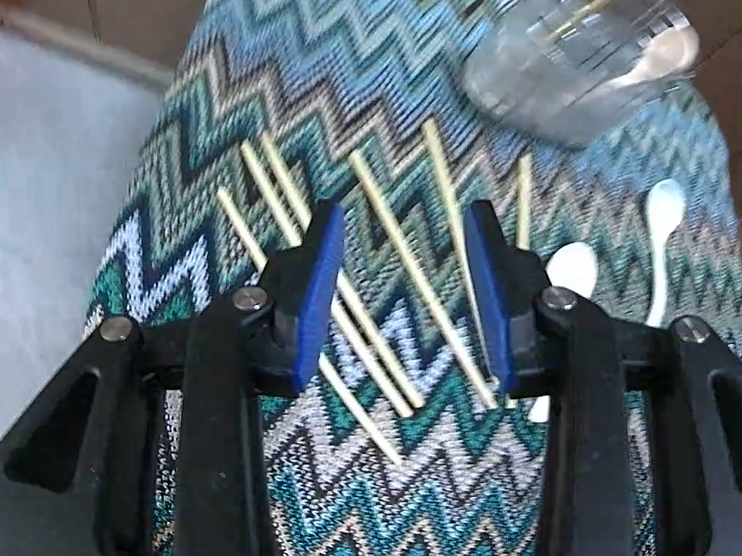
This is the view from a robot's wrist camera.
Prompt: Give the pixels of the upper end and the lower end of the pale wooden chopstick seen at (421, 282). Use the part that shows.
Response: (353, 152) and (493, 407)

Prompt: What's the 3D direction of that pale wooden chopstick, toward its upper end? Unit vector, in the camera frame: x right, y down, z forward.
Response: (-0.45, -0.89, 0.00)

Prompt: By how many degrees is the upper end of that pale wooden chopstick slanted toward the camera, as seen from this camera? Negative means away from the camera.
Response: 4

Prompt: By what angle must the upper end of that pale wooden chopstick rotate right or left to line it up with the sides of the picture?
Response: Turn it 29° right.

